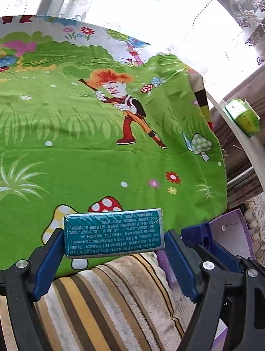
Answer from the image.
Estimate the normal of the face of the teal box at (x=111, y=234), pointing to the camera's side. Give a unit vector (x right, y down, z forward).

[0.22, -0.36, -0.91]

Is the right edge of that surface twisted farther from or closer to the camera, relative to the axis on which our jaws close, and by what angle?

6 degrees farther

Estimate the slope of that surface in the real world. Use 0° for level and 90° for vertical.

19 degrees

